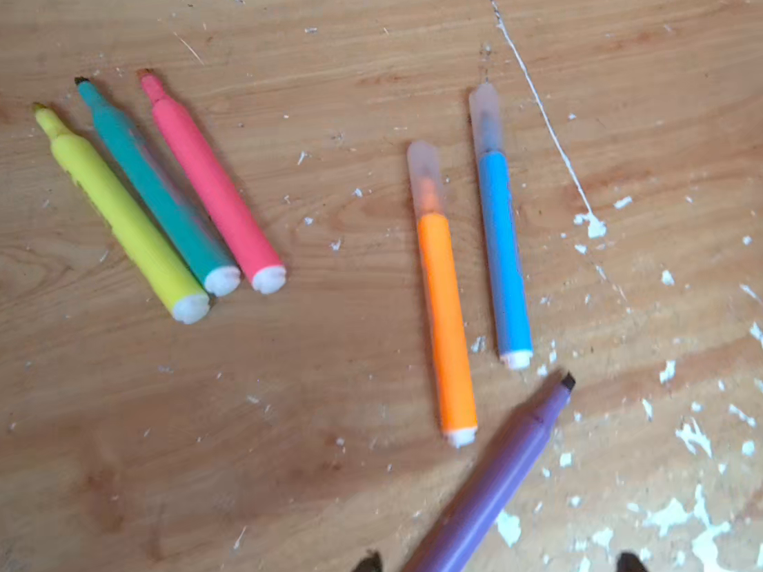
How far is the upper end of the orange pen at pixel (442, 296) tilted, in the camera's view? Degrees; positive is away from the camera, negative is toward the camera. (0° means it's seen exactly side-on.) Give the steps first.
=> Ends: upper (422, 141); lower (462, 446)
Axis, lower to upper (right, down, forward): [-0.10, -0.95, 0.30]
Result: 17
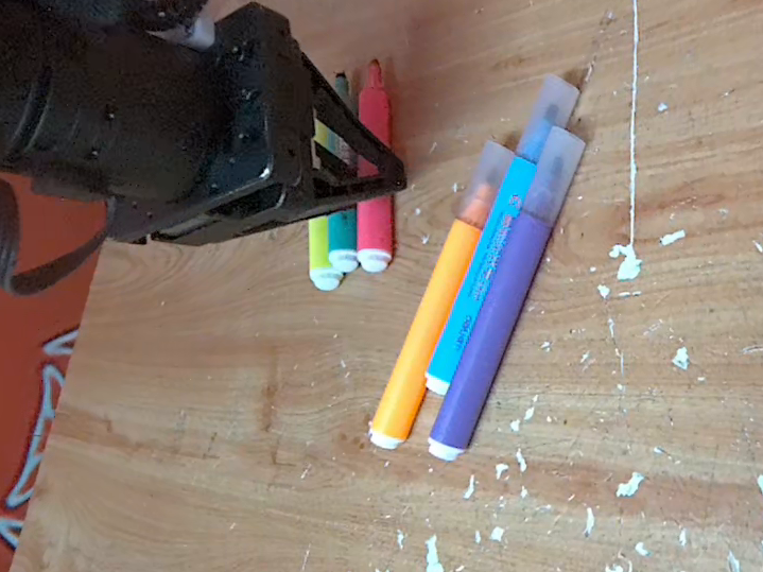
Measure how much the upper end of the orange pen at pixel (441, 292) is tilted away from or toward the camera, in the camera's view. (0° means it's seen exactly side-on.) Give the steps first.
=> Ends: upper (500, 145); lower (379, 446)
Axis, lower to upper (right, down, forward): [0.37, -0.92, -0.10]
Result: 5° toward
